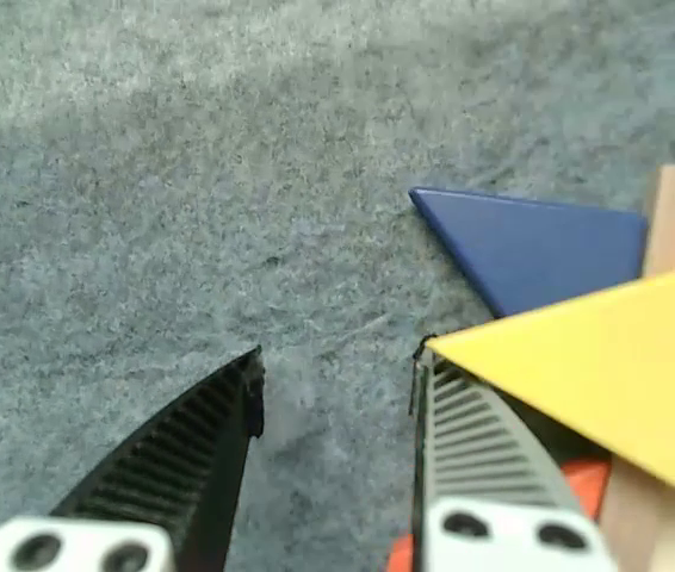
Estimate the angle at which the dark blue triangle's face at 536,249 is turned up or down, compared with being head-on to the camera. up by 8°
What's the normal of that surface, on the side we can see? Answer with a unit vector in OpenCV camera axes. x=-0.18, y=-0.07, z=-0.98
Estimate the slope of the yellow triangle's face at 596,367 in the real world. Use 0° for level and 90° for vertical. 5°
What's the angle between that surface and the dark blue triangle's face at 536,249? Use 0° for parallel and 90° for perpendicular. 4°
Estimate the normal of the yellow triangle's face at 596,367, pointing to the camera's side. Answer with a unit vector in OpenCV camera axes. x=-0.11, y=-0.11, z=-0.99
